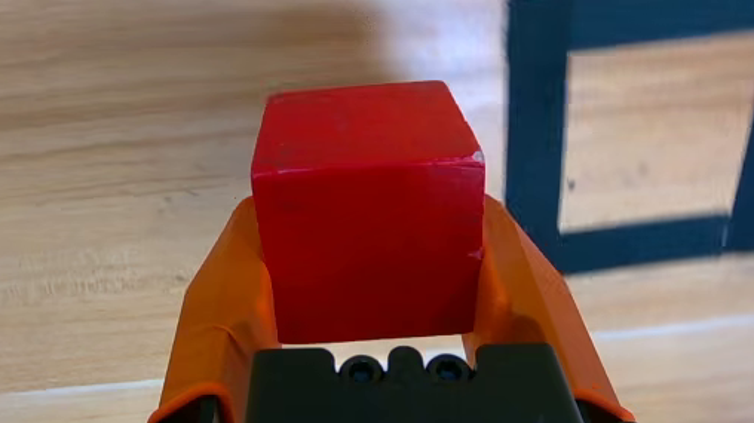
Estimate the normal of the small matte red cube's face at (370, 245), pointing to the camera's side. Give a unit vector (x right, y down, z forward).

[0.08, 0.53, -0.84]

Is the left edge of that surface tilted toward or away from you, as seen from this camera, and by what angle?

5 degrees toward me

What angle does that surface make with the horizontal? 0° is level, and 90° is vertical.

5 degrees

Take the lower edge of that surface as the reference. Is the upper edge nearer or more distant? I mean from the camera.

nearer

